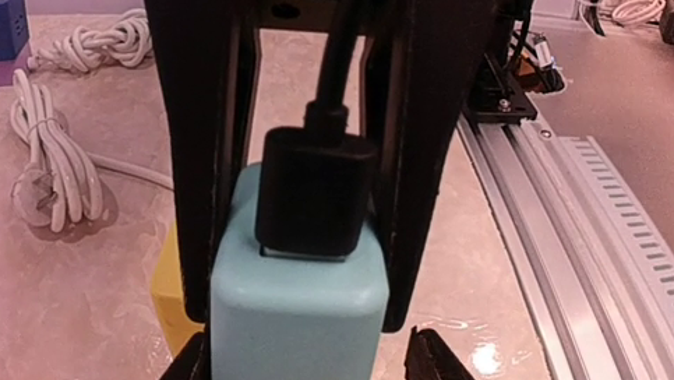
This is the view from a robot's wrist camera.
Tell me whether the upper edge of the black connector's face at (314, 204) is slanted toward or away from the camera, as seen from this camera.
Toward
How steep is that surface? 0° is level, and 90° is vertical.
74°
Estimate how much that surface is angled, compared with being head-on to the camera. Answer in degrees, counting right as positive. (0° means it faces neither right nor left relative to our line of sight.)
0
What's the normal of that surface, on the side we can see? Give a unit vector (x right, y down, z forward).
[0.05, 0.42, -0.91]
